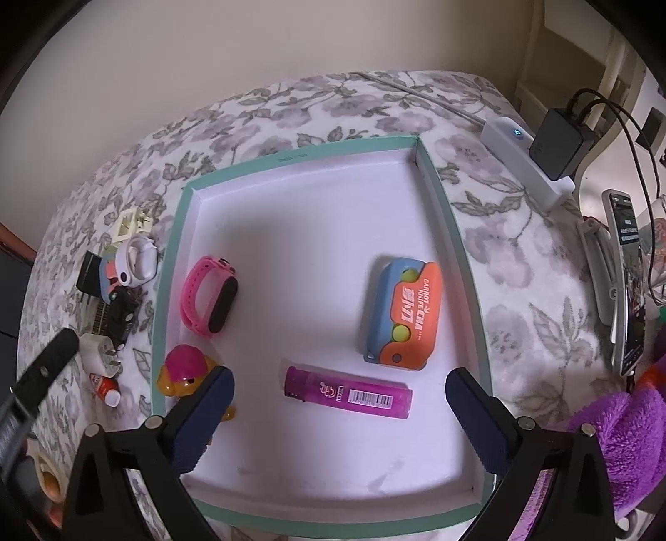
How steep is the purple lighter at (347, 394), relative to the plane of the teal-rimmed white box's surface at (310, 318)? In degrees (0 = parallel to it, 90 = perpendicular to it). 0 degrees
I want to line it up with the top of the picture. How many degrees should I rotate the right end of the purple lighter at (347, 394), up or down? turn it up by 11 degrees
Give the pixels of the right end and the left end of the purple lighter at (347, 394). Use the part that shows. (410, 405) and (285, 380)
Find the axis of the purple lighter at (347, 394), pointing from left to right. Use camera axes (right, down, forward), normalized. [0.96, 0.13, -0.23]
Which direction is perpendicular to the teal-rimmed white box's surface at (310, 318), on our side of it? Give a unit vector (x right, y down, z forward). [-0.15, -0.40, -0.90]
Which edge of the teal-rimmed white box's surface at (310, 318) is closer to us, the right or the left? right
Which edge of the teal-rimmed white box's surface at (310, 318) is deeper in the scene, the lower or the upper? upper
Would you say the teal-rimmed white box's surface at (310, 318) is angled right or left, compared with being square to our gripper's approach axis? left
